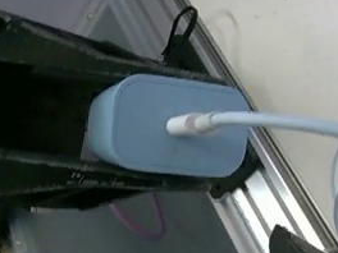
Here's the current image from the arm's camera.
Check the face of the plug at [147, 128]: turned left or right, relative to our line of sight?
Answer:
right
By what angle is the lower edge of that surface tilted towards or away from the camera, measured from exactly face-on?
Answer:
3° towards
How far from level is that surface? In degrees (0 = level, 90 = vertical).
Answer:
63°
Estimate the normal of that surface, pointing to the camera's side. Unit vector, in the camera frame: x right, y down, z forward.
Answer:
[0.26, -0.06, -0.96]
